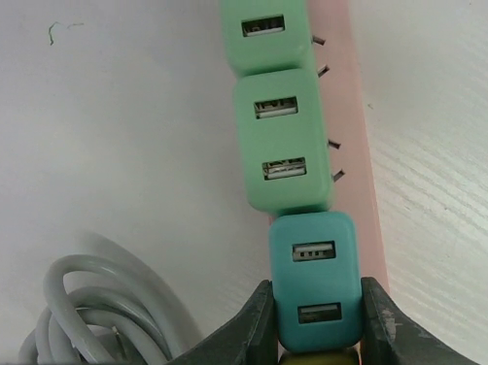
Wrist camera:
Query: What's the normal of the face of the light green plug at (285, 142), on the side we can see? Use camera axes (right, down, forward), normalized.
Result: (-0.21, -0.10, -0.97)
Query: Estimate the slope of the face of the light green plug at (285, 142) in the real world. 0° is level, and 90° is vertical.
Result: 1°
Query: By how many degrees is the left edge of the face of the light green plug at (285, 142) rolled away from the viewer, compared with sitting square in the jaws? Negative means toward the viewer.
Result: 1
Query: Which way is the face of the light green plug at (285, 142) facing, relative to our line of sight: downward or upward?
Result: up
